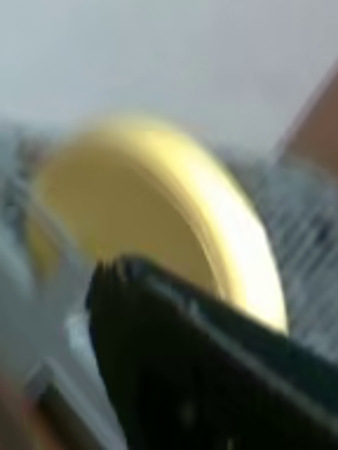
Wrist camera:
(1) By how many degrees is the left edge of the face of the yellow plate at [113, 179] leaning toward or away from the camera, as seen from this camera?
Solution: away by 37 deg
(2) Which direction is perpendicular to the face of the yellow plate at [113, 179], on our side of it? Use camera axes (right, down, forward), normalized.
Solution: (-0.55, 0.02, -0.83)
